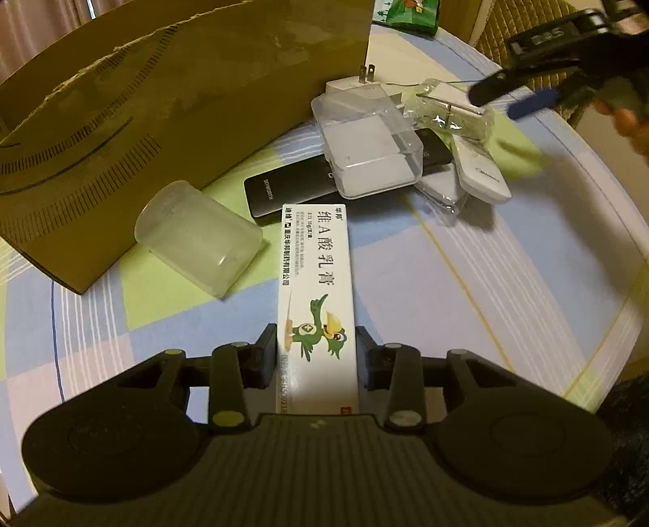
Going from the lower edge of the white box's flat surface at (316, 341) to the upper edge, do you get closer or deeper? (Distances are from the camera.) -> Deeper.
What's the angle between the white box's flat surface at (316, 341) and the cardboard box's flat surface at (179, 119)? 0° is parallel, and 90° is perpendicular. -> 88°.
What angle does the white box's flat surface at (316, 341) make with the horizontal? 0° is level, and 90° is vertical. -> 2°.
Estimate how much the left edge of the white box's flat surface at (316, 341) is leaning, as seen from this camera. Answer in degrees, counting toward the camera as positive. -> 2
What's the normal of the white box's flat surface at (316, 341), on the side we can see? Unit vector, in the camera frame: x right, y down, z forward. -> (0.06, -0.49, -0.87)
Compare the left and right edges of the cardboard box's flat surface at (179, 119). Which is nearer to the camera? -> Left.
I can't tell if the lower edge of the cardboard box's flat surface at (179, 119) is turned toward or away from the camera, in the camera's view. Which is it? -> Away.
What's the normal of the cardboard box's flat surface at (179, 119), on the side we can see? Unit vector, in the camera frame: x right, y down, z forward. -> (0.75, 0.61, -0.26)
